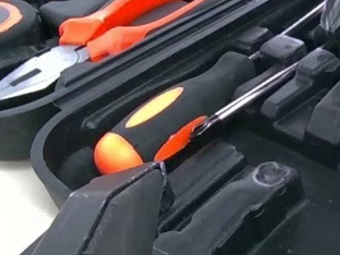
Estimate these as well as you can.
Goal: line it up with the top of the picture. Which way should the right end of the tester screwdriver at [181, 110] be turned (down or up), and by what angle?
turn it down by 36°
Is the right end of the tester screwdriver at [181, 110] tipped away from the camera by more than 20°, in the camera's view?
yes
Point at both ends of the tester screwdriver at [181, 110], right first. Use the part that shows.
[260, 51] and [99, 171]
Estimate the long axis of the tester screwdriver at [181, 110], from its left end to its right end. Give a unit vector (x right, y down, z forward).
(0.68, -0.53, 0.50)
